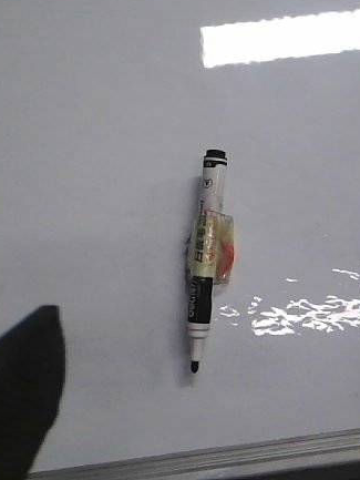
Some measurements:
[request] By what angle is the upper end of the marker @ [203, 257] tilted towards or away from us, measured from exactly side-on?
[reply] 0°
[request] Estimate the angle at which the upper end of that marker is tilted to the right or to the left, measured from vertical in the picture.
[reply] right by 5°
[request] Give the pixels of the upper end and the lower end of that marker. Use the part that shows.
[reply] [213, 149] and [194, 372]
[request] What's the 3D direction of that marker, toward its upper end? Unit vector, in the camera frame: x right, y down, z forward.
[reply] [0.09, -1.00, 0.03]
